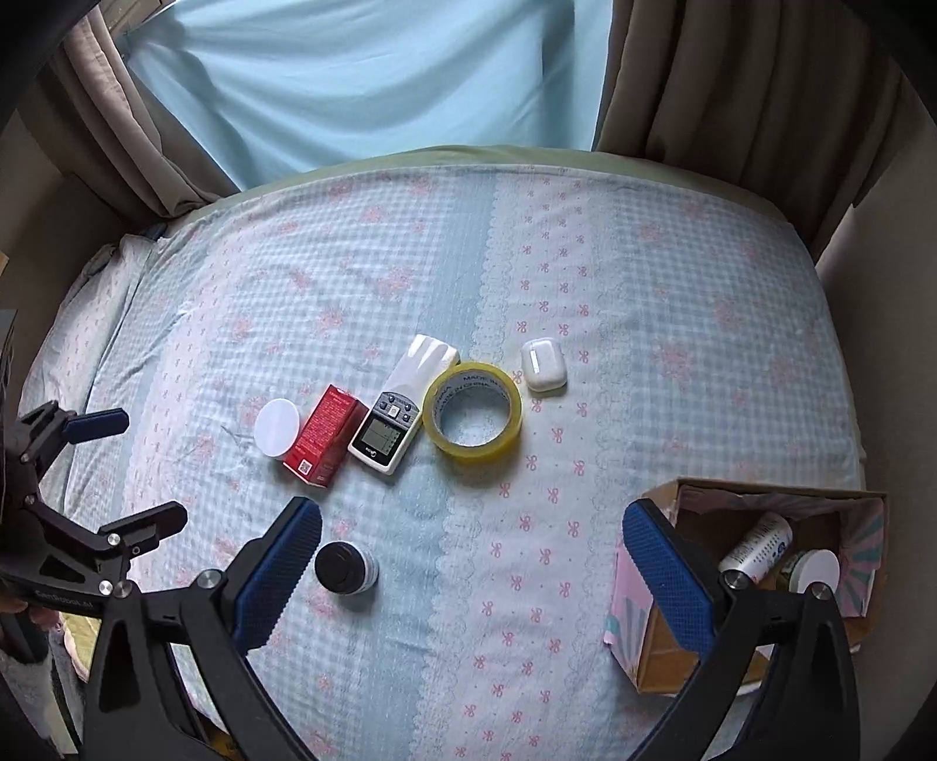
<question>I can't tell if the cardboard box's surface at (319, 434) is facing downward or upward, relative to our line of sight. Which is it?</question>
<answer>upward</answer>
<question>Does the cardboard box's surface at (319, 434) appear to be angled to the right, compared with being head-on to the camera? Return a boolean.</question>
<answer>false</answer>
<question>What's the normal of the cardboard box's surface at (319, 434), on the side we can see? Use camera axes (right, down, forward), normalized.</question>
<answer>[-0.11, -0.38, -0.92]</answer>
